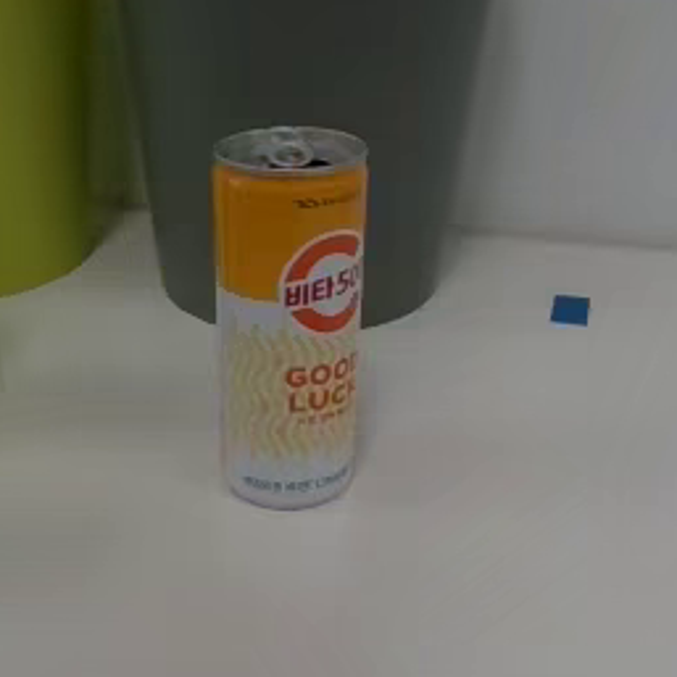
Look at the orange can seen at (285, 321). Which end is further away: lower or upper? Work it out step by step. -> Ends: lower (291, 507); upper (279, 127)
Axis, upper to lower (right, down, forward): [0.01, 0.90, 0.43]
Result: lower
